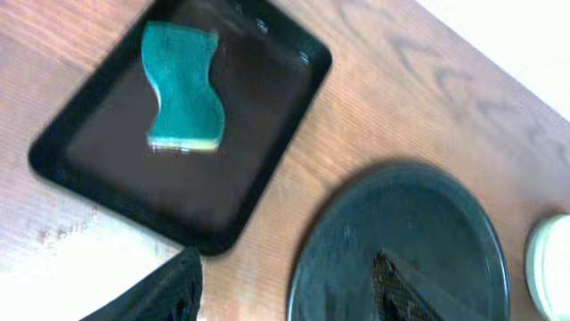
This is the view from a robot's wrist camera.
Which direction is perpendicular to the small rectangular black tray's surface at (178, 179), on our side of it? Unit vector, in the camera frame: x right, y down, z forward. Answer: [0.37, -0.11, -0.92]
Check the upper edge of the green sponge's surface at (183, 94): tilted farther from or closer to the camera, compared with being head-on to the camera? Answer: farther
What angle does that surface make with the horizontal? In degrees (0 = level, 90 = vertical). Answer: 2 deg
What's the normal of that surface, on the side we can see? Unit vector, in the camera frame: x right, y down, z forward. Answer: [0.35, -0.09, -0.93]
